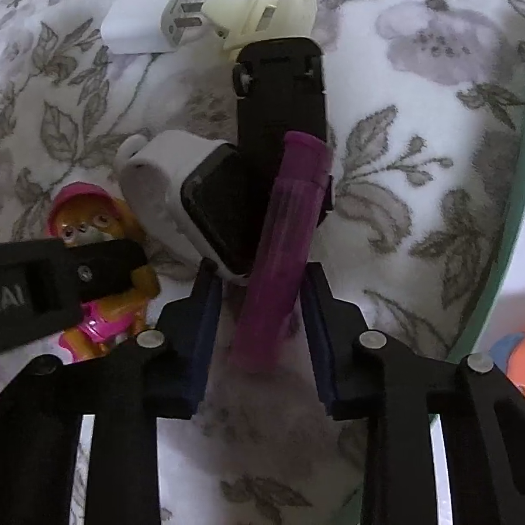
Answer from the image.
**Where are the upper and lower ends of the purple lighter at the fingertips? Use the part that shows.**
(x=313, y=135) and (x=249, y=371)

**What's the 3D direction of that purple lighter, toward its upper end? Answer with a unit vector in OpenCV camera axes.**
(0.25, -0.95, -0.17)

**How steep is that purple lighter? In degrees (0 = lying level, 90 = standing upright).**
14 degrees.

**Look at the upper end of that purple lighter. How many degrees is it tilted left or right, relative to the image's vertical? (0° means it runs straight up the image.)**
15 degrees right.

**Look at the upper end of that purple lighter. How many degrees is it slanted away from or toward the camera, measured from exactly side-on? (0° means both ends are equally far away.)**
9 degrees toward the camera.

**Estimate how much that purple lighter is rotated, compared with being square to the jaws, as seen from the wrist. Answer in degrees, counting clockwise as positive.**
15

